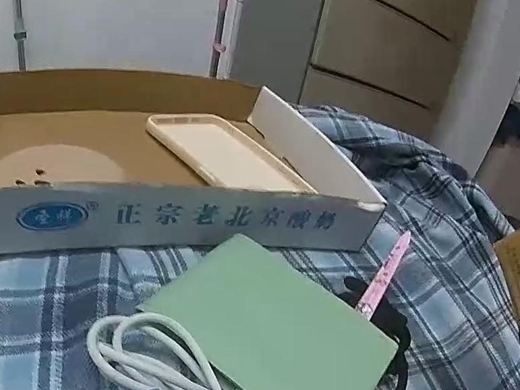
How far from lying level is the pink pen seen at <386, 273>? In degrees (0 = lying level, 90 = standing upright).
23°

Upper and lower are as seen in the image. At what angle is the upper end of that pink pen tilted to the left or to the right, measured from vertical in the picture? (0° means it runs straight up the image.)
31° right

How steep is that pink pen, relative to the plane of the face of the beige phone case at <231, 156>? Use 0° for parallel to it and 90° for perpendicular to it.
23°

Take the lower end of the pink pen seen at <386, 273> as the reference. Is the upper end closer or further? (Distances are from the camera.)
further

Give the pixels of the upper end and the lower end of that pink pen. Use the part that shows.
<409, 232> and <360, 314>

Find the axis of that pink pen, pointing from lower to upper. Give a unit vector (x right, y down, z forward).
[0.56, -0.58, 0.59]

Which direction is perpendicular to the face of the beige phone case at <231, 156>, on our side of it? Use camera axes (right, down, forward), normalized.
[0.33, -0.82, -0.46]

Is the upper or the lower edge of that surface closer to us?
lower

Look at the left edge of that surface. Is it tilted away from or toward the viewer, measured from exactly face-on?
toward

